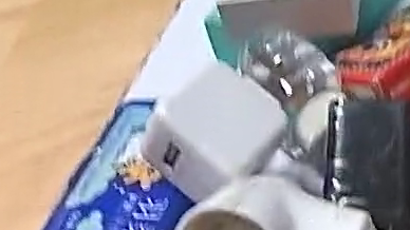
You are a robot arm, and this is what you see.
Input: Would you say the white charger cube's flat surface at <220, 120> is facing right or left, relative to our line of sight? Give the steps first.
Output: Normal (right, down, forward): (0.23, -0.58, -0.79)
Result: right
